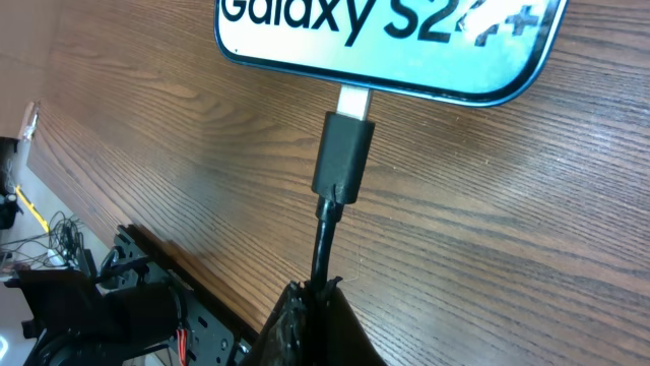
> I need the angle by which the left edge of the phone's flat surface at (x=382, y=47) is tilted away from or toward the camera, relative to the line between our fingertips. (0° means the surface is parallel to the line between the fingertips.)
30 degrees away from the camera.
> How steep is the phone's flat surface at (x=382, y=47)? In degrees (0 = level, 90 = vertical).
13 degrees.
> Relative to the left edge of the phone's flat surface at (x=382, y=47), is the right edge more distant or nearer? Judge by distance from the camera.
Nearer.
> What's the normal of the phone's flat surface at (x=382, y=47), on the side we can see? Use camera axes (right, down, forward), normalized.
x=-0.50, y=0.17, z=-0.85
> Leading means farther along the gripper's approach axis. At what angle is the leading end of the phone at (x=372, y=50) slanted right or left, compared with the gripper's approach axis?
59 degrees left.
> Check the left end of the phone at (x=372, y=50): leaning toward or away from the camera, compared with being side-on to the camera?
Away from the camera.
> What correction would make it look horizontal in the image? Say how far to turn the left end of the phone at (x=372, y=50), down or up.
Turn it 6 degrees down.
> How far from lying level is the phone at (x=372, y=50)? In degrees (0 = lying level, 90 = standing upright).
3 degrees.
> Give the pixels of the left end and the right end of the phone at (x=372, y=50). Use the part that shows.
(x=214, y=34) and (x=545, y=68)
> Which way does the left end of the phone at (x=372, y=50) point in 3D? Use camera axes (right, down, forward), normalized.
x=-0.85, y=-0.28, z=0.45
